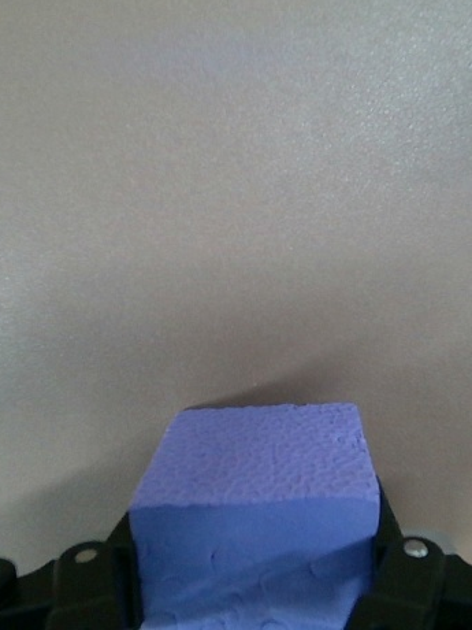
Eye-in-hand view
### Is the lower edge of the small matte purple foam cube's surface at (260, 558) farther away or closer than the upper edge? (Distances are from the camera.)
farther away

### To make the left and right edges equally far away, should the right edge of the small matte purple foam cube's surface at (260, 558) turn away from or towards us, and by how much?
turn it away from us by 2 degrees

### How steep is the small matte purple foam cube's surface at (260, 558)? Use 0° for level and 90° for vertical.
3 degrees

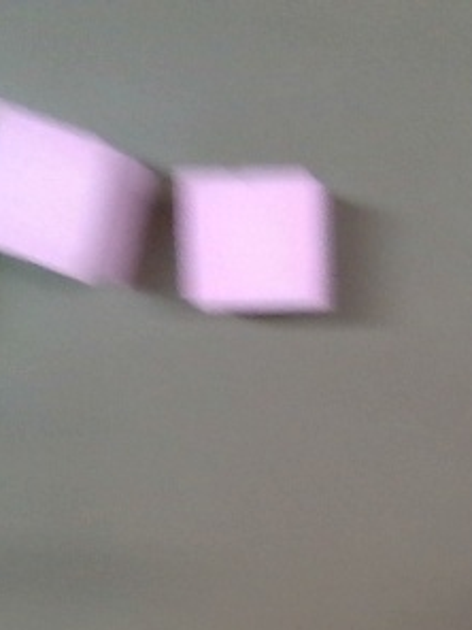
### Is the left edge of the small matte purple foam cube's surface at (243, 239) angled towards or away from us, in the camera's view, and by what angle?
away by 10 degrees

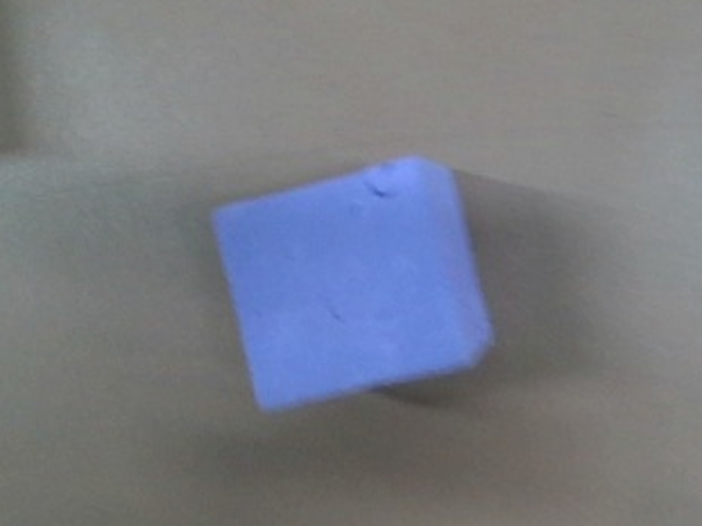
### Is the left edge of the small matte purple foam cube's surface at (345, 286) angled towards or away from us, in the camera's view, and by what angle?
away by 17 degrees

